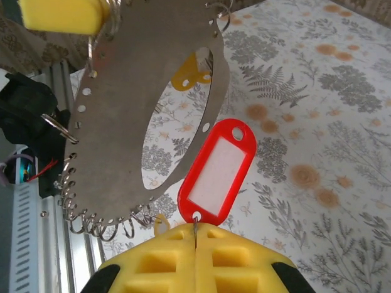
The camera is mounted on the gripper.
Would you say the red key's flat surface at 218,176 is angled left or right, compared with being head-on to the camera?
right
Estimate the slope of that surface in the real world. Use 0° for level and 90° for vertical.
33°
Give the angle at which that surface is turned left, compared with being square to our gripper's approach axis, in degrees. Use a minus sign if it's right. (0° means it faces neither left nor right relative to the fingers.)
-15
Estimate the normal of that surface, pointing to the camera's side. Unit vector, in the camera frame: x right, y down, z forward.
(0.23, -0.17, -0.96)
